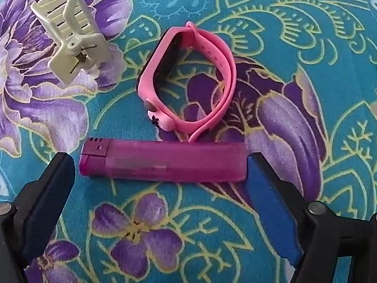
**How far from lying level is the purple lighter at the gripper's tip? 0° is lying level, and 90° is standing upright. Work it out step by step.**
Ends: left x=79, y=156; right x=247, y=162
Axis, right to left (right, down, forward): (-1.00, -0.02, 0.02)
Up: (-0.04, -0.37, -0.93)
Result: 2°.

